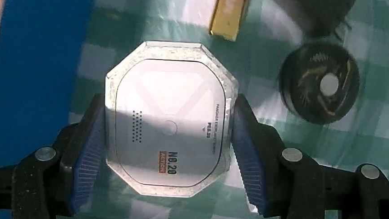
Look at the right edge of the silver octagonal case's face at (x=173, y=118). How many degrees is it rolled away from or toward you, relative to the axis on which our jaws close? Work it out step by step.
Normal (right, down, forward): [0.02, 0.24, -0.97]
Line between the fingertips: [1.00, -0.01, 0.10]
Result: 4 degrees toward
